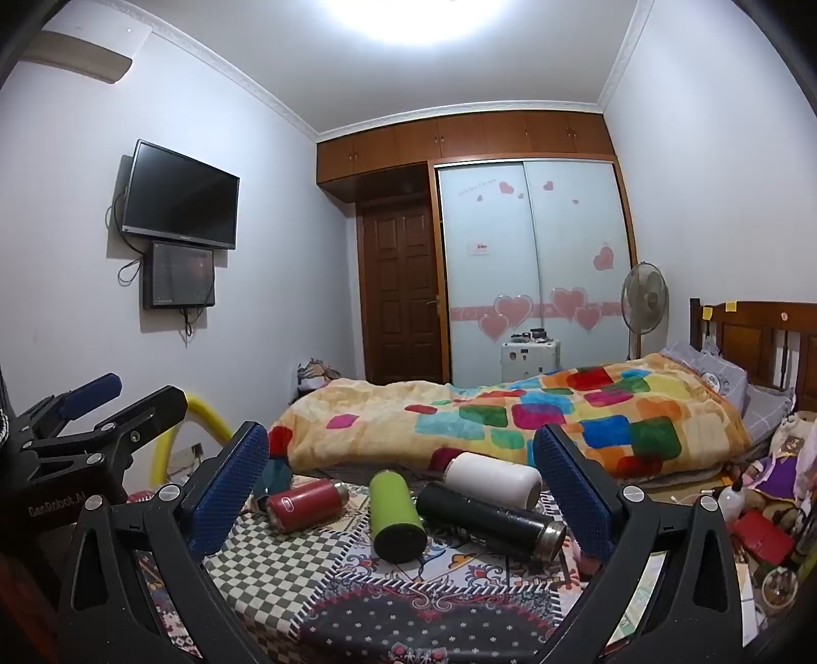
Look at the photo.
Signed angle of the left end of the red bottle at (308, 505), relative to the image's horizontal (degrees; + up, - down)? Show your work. Ends: left (269, 519); right (347, 489)
Result: -21
